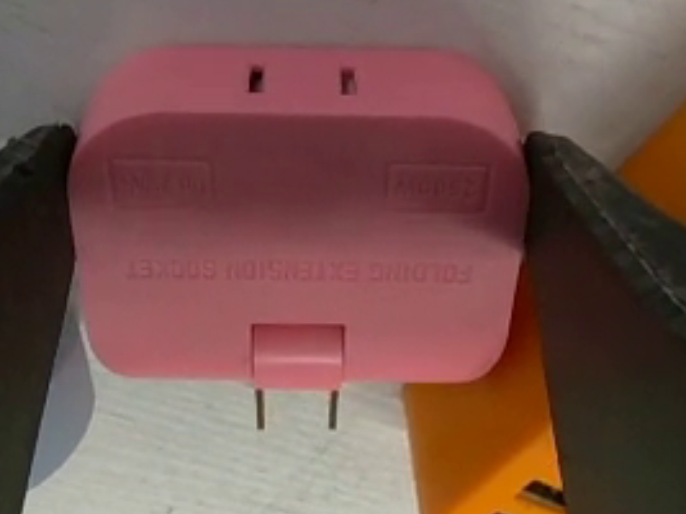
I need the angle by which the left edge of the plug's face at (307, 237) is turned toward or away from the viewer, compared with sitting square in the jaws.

0 deg

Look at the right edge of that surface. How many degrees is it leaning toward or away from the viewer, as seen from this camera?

toward the viewer by 2 deg

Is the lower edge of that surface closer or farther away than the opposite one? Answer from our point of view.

farther away

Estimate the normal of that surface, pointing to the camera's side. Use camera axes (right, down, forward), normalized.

[0.00, 0.64, -0.77]

